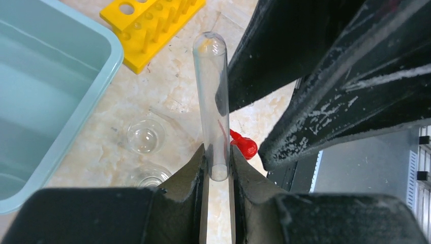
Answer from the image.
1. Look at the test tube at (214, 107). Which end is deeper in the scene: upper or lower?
lower
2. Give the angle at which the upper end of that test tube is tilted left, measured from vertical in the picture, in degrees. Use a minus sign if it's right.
5
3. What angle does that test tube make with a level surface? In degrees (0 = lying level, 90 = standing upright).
45°
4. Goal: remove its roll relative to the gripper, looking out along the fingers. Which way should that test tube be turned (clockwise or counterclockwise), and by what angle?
turn it 3° clockwise
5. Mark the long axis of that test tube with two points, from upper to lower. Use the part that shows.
(208, 31) and (221, 181)
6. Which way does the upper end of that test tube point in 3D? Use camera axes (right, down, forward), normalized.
x=-0.07, y=-0.77, z=-0.64
